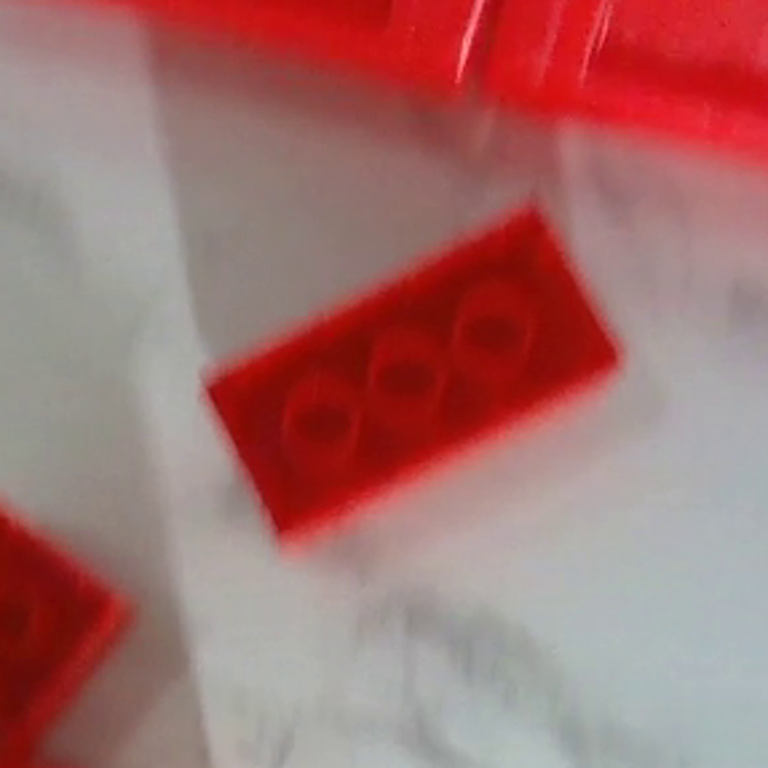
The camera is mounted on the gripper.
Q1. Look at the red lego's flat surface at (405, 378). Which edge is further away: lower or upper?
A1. The upper edge.

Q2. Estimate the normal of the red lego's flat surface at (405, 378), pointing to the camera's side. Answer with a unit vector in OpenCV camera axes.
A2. x=-0.04, y=-0.35, z=-0.93

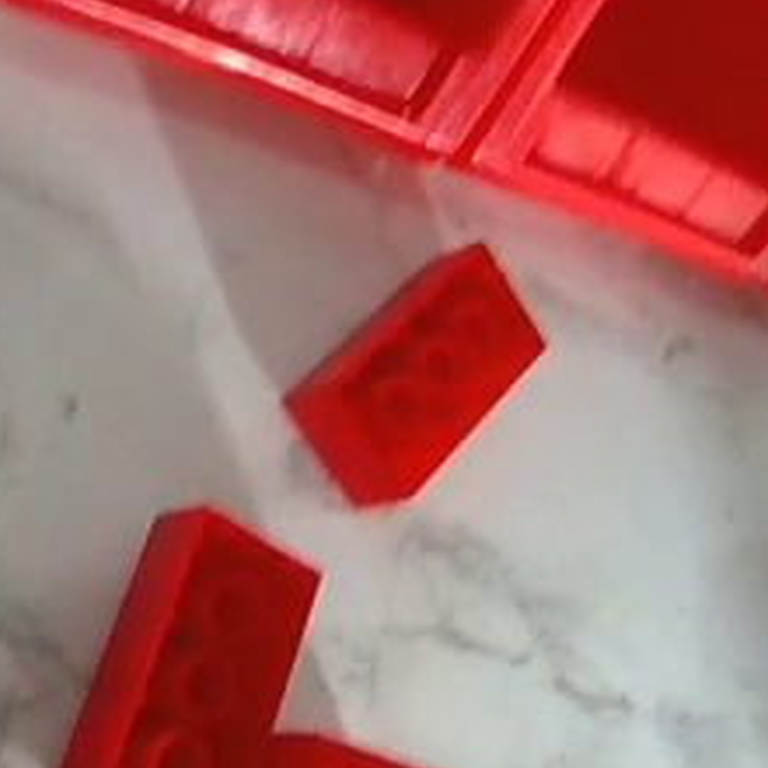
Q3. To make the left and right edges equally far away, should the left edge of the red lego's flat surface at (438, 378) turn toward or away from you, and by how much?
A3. Turn it 40° away from me.

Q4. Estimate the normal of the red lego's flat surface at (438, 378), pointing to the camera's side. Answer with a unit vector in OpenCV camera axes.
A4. x=0.60, y=-0.24, z=-0.76

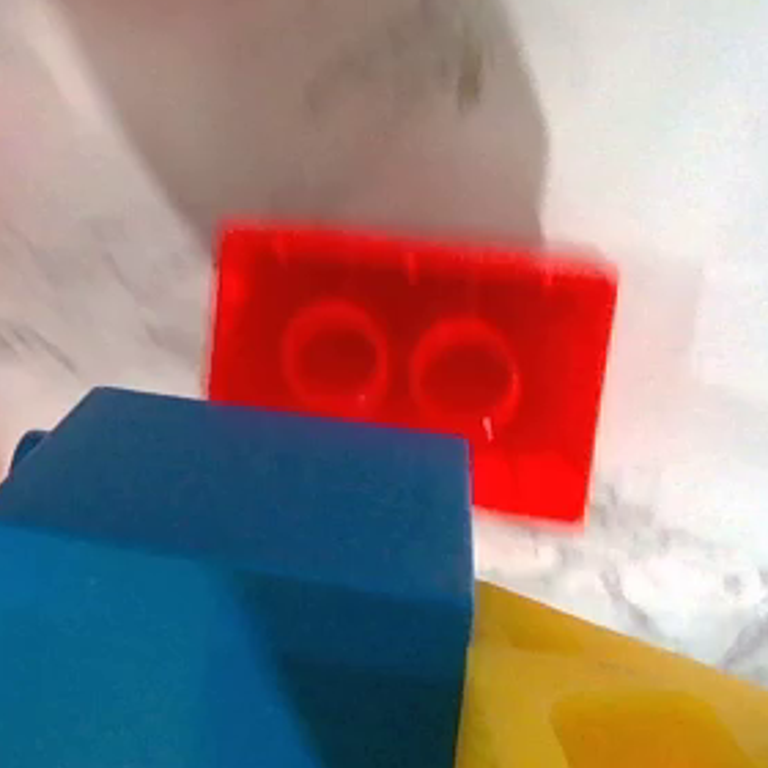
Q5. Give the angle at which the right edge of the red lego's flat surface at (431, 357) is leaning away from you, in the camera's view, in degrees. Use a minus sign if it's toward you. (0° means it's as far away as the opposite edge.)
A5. -3

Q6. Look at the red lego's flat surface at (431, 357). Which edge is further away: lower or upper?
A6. The lower edge.

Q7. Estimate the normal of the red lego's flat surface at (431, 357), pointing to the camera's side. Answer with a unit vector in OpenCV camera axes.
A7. x=-0.10, y=0.21, z=-0.97

